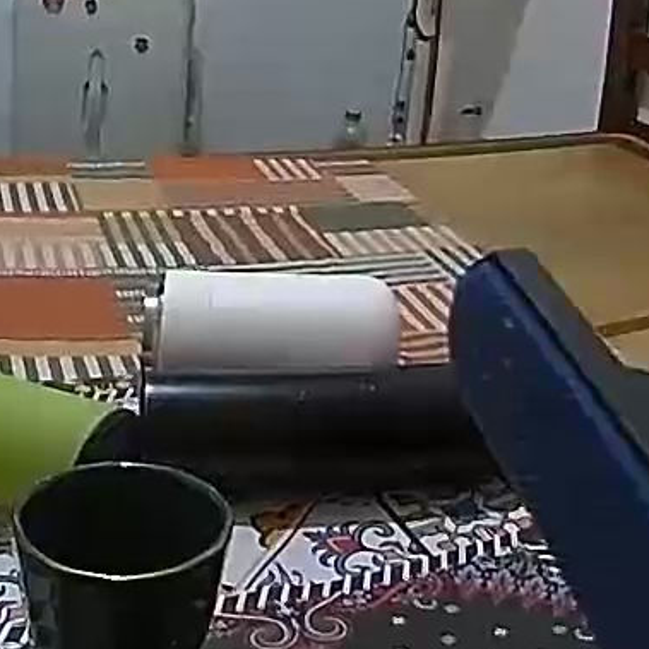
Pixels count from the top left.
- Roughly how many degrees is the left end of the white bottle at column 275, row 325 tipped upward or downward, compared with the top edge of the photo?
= 0 degrees
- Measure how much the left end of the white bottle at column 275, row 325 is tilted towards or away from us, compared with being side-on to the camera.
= 7 degrees towards
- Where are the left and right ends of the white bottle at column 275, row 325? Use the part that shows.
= column 148, row 322 and column 402, row 324
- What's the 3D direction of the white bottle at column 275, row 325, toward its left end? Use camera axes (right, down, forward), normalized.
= [-0.99, -0.01, -0.16]
